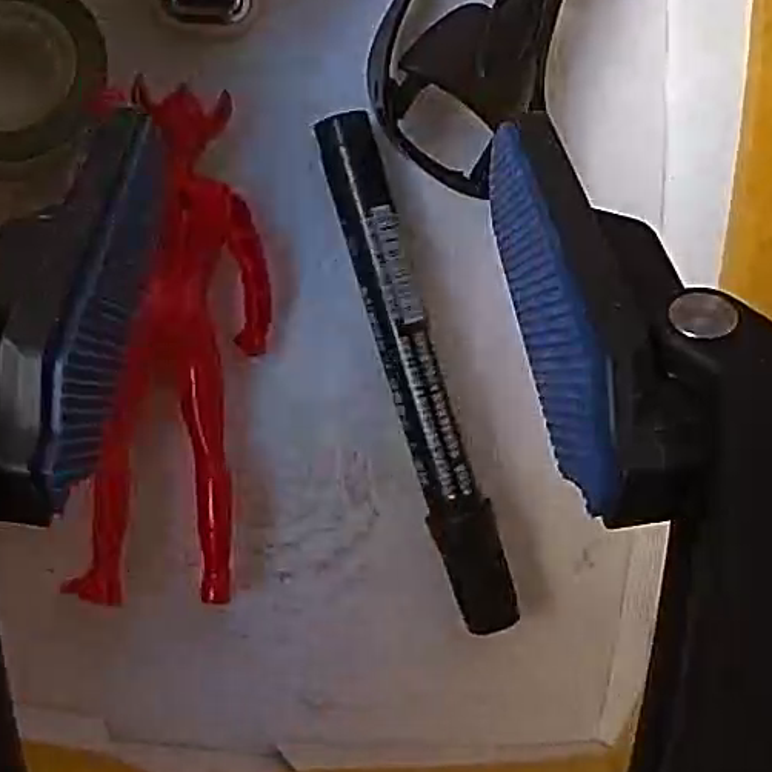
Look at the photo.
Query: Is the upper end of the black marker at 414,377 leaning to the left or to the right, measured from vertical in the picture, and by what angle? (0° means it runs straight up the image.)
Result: 17° left
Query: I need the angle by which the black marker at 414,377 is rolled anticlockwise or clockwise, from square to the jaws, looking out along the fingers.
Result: 20° anticlockwise
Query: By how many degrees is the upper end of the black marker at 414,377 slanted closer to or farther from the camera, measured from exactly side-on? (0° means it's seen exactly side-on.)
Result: 8° closer
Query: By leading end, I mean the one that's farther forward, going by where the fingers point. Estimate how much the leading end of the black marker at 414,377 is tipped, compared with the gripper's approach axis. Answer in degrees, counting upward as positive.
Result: 51
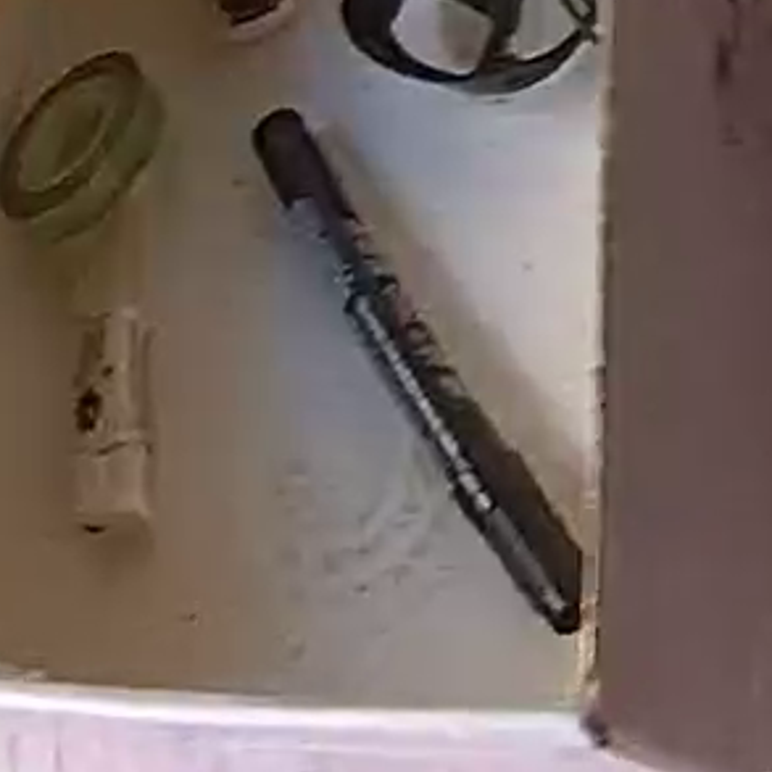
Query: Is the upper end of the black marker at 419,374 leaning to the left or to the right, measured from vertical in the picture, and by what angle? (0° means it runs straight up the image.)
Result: 32° left
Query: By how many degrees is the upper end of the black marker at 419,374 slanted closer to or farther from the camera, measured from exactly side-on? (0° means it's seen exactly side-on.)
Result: 33° farther
